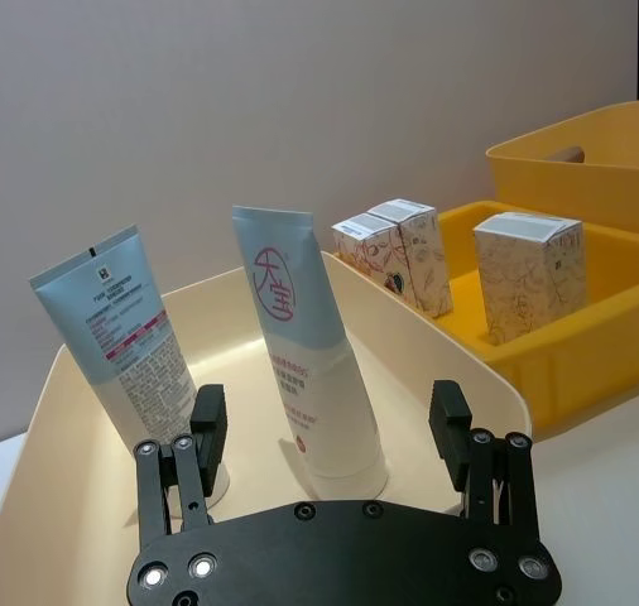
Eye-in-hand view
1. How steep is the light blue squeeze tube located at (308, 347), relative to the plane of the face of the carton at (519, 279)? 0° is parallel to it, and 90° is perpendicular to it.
5 degrees
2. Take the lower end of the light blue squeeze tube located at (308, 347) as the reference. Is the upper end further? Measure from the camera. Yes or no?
no
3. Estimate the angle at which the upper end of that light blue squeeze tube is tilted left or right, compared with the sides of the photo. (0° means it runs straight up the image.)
left by 18 degrees
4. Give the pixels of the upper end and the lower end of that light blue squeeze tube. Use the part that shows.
(261, 199) and (357, 502)
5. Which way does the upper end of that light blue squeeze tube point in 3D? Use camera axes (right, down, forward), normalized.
[-0.27, -0.91, -0.30]
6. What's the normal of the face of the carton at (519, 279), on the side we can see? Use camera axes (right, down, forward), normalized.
[-0.83, 0.45, -0.34]
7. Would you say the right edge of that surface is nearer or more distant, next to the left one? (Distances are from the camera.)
nearer
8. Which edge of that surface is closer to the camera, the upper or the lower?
the upper edge
